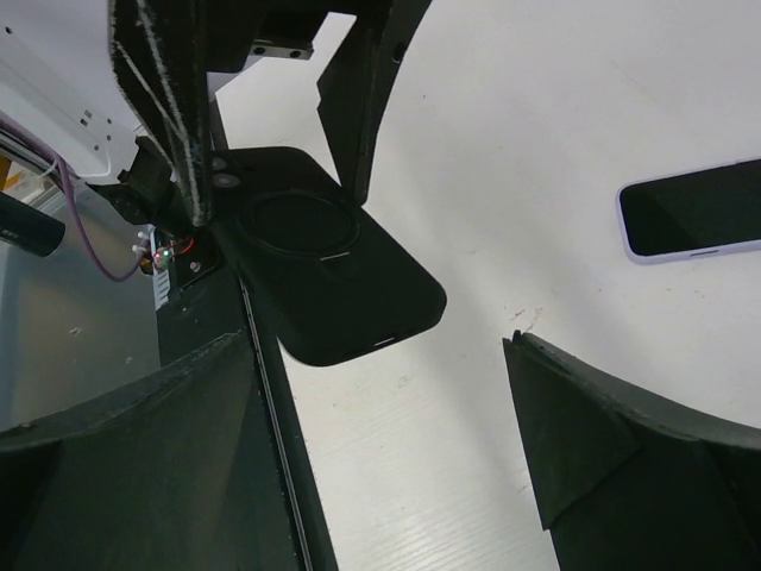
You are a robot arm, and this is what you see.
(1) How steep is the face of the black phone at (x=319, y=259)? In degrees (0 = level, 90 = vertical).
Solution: 40°
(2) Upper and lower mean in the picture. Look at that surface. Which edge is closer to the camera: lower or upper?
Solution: the lower edge
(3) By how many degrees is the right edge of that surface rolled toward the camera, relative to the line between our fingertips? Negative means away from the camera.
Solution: -10
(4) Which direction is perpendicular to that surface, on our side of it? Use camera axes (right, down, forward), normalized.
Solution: [0.17, -0.72, -0.68]
